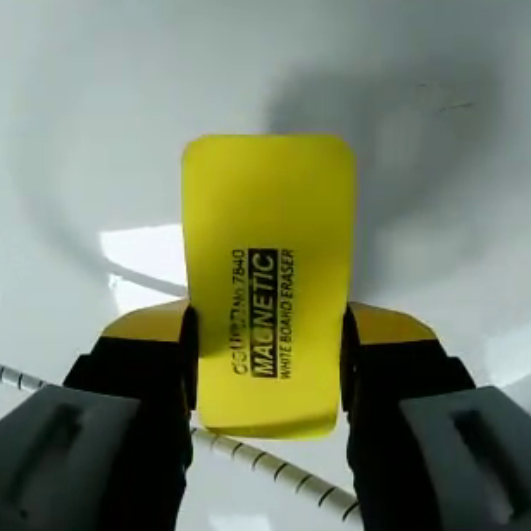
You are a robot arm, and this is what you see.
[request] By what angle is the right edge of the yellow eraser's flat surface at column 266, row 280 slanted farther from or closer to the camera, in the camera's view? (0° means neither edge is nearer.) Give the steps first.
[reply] Normal (right, down, forward): x=-0.05, y=0.26, z=-0.96
Result: closer by 3 degrees
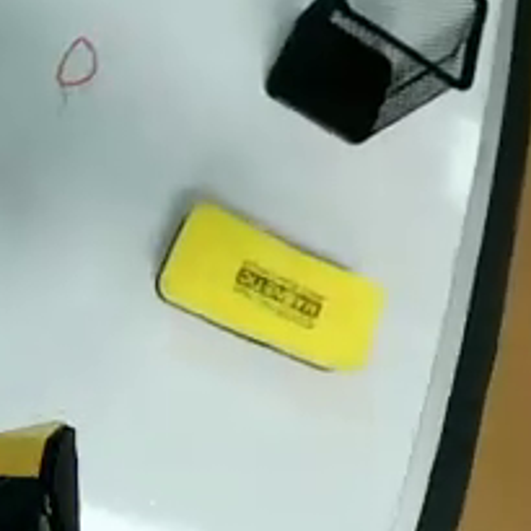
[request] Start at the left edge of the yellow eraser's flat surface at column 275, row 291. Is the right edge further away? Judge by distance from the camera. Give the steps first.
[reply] Normal (right, down, forward): x=0.34, y=-0.13, z=-0.93
Result: yes
